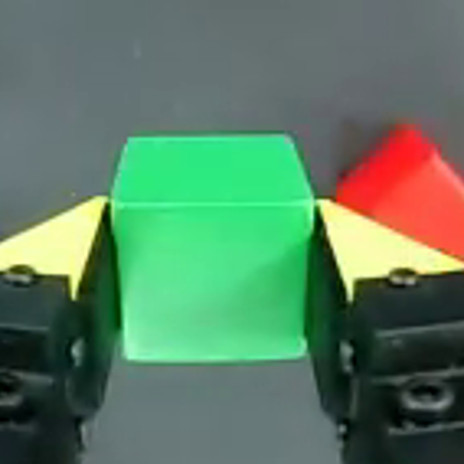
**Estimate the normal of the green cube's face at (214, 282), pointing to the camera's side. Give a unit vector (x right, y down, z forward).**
x=-0.01, y=0.51, z=-0.86

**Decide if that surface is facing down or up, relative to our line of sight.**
down

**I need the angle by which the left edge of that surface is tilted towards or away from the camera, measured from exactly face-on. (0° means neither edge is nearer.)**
2° away from the camera

